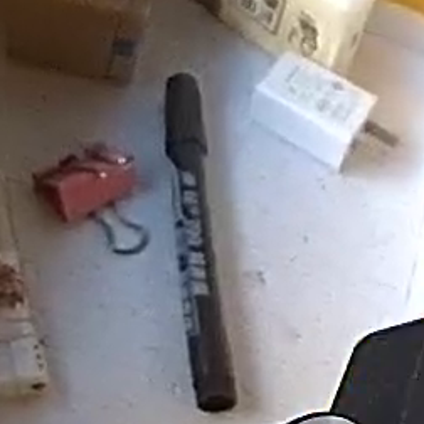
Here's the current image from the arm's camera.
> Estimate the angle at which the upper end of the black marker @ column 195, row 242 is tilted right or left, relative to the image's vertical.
6 deg left
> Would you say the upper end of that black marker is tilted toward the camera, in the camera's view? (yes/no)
No
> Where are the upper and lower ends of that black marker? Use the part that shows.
column 180, row 73 and column 217, row 410
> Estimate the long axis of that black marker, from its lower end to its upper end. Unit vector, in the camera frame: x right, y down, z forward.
[-0.08, -0.82, 0.56]
